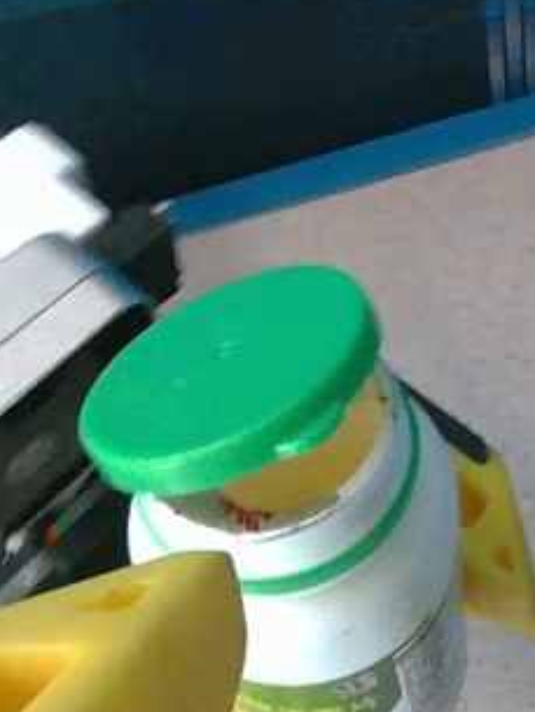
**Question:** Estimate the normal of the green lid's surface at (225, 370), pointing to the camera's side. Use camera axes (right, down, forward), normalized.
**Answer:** [-0.40, -0.73, -0.55]

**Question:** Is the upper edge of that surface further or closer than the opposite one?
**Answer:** further

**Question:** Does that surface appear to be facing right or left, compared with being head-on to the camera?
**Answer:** left

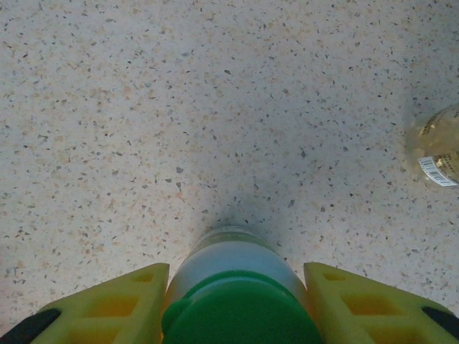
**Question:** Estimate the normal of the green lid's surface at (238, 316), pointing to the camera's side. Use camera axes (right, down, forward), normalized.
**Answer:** [0.05, -0.15, -0.99]

